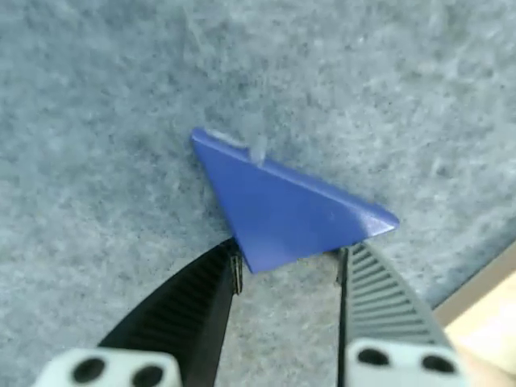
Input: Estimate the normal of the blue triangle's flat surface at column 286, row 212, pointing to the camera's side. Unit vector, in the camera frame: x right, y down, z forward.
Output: x=-0.08, y=0.41, z=-0.91
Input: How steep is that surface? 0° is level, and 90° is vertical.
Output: 3°
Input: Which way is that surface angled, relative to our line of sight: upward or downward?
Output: downward
